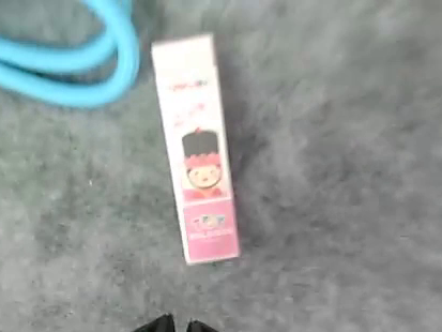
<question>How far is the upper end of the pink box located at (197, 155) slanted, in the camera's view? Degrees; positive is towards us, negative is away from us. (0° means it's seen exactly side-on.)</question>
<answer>4</answer>
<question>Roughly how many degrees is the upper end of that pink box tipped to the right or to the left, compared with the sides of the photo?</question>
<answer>Left by 9°.</answer>
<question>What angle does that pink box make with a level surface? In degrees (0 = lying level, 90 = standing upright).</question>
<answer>4°.</answer>
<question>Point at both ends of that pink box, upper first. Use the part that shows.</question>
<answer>(179, 39) and (213, 260)</answer>
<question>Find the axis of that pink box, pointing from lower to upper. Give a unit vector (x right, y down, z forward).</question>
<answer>x=-0.14, y=-0.99, z=-0.09</answer>
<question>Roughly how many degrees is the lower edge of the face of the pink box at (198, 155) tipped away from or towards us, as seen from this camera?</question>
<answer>Away by 3°.</answer>
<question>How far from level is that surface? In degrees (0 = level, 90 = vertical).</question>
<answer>4°.</answer>
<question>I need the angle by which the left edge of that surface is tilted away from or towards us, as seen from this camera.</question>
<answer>Towards by 1°.</answer>
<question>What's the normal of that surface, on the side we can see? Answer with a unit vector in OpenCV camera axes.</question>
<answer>x=0.06, y=0.08, z=-0.99</answer>
